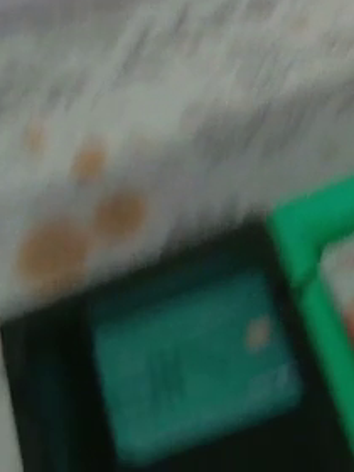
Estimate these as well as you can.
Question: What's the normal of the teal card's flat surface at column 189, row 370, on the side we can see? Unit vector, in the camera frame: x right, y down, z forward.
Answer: (-0.22, -0.23, -0.95)

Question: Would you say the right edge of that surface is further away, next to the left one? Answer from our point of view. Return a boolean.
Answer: False

